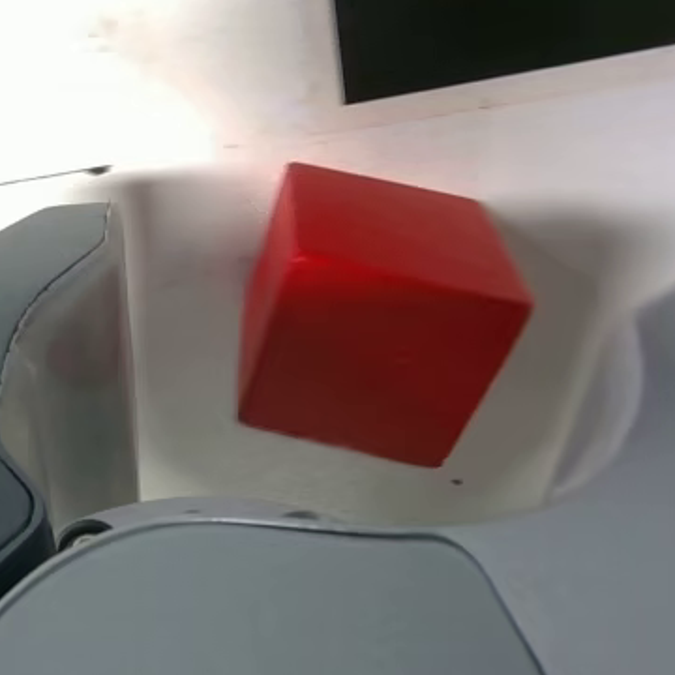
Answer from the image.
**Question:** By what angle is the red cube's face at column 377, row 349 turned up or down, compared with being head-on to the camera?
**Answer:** down by 36°

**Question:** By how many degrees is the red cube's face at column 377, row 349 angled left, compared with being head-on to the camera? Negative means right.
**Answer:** -5

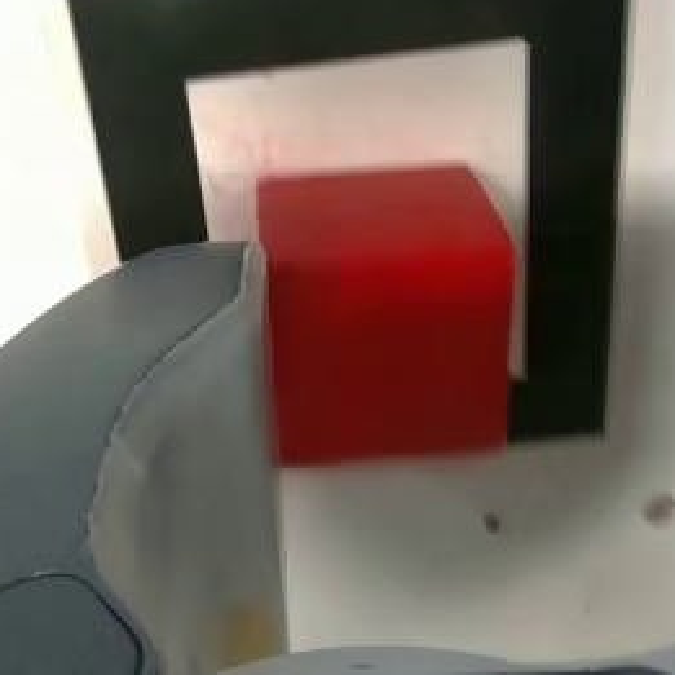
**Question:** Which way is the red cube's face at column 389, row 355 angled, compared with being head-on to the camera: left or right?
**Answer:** right

